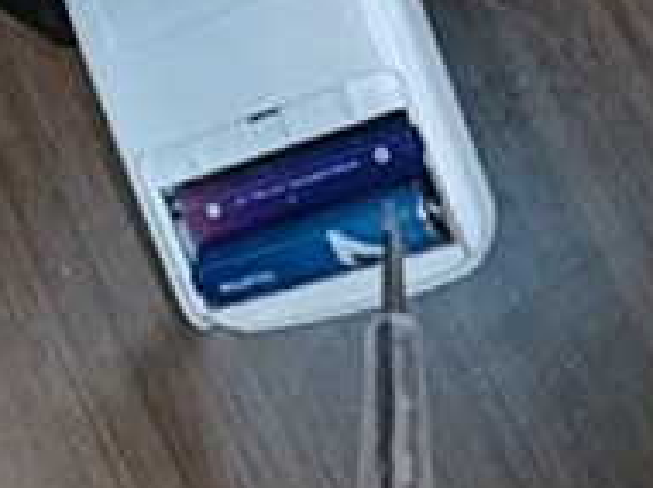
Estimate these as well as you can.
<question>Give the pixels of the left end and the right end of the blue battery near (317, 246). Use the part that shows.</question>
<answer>(197, 285) and (437, 207)</answer>
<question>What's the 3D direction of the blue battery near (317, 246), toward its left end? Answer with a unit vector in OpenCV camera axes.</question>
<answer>[-0.86, 0.28, 0.43]</answer>
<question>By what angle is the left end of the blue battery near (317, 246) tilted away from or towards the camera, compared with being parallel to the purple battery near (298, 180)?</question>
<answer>1 degree away.</answer>
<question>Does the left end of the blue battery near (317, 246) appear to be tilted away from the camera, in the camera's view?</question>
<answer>Yes.</answer>
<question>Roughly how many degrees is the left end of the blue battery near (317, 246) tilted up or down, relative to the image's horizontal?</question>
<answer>18 degrees down.</answer>
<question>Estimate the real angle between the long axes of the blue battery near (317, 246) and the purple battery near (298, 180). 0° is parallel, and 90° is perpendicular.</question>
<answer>1 degree.</answer>
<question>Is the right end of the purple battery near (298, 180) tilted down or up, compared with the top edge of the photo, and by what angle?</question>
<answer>19 degrees up.</answer>
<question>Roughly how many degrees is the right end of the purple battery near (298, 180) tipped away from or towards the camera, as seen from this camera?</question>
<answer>25 degrees towards.</answer>
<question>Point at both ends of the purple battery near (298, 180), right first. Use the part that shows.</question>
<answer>(418, 139) and (178, 221)</answer>
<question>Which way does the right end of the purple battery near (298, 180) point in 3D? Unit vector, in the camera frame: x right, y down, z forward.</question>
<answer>[0.87, -0.27, -0.42]</answer>
